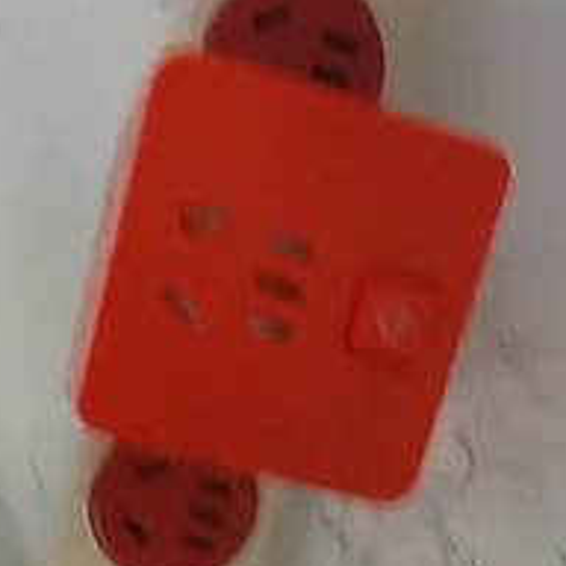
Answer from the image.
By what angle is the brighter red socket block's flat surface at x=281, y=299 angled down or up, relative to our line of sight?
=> 2° down
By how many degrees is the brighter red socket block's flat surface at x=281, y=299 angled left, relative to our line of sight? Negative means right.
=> -4
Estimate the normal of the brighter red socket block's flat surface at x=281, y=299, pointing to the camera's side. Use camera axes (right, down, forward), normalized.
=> [0.07, 0.02, -1.00]
